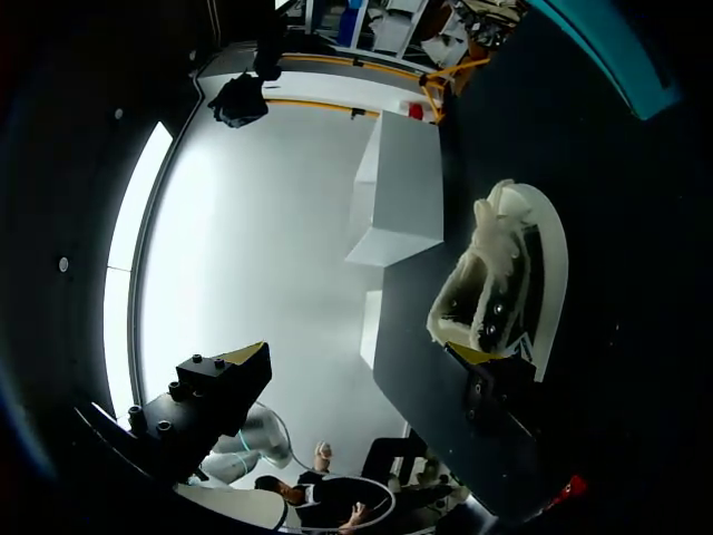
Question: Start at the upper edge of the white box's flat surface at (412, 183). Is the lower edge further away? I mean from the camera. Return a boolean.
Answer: false

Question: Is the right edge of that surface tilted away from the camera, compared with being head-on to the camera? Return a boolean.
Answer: true

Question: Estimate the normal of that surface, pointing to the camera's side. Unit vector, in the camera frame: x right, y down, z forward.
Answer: [0.18, -0.12, -0.98]

